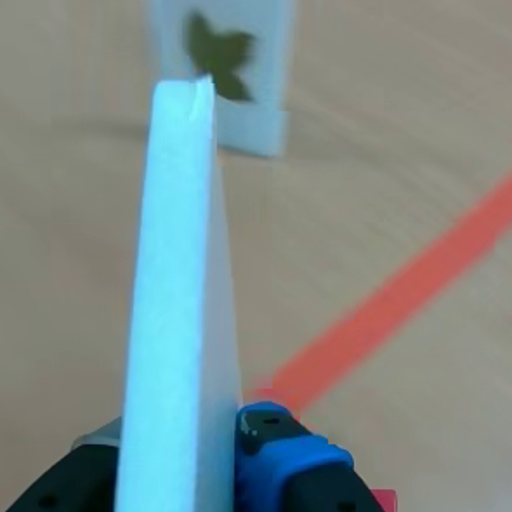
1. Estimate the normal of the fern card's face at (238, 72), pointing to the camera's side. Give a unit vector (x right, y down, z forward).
(-0.35, 0.65, -0.68)
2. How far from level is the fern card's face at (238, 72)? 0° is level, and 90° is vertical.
86 degrees.
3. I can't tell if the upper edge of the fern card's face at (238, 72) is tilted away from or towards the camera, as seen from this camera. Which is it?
Towards the camera.
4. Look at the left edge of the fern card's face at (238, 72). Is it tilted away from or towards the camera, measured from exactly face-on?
Away from the camera.
